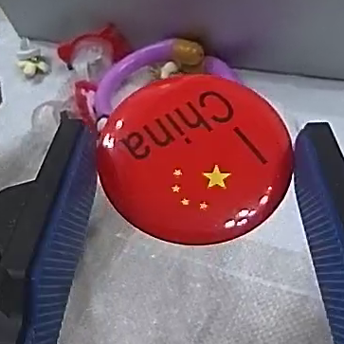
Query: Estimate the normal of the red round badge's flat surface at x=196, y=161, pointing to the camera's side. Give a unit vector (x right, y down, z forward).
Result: (-0.02, -0.38, -0.92)
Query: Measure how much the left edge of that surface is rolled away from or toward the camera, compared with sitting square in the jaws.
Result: 1° toward.
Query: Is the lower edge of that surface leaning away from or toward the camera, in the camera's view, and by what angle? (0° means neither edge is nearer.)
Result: 23° toward.
